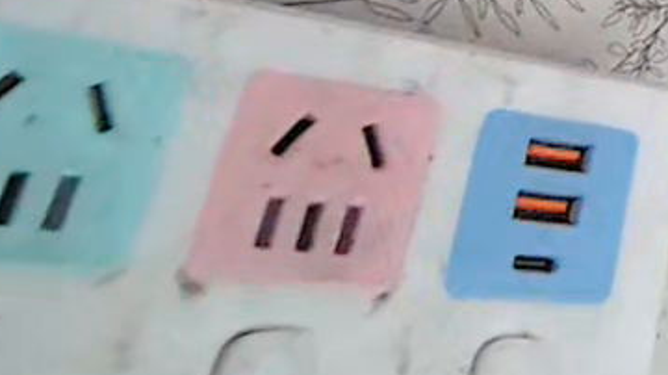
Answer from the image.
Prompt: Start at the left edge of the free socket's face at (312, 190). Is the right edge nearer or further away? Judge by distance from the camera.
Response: Further away.

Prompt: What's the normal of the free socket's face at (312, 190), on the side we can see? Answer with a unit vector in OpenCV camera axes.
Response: [0.39, -0.11, -0.91]

